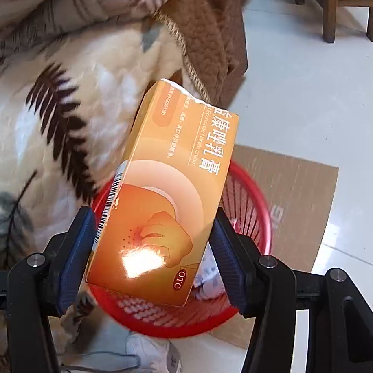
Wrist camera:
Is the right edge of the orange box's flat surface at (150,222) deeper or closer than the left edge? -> Deeper.
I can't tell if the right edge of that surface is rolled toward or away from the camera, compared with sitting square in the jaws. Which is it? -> Away.
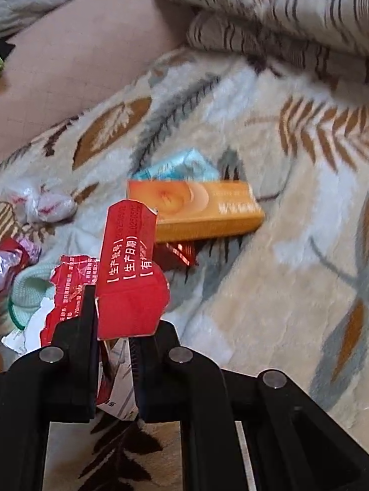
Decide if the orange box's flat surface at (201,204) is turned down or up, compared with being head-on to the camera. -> Up.
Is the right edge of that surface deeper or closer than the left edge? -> Deeper.
